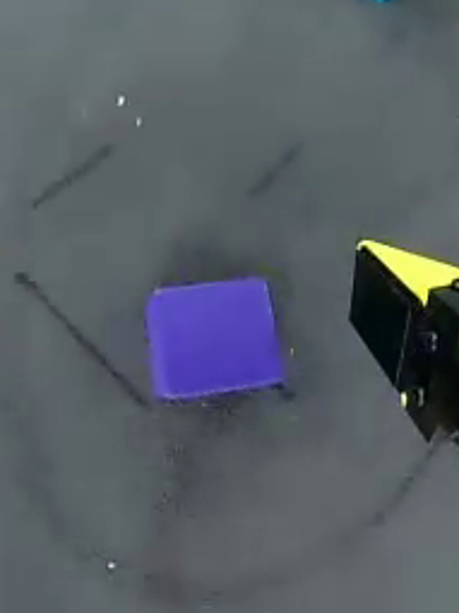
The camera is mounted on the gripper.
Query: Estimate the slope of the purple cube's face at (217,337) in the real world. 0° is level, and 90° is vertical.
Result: 5 degrees
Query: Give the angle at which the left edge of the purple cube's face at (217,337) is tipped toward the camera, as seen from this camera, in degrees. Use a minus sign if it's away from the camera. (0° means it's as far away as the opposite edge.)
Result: 7
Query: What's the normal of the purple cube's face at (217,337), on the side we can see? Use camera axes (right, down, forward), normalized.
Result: (0.14, -0.19, -0.97)
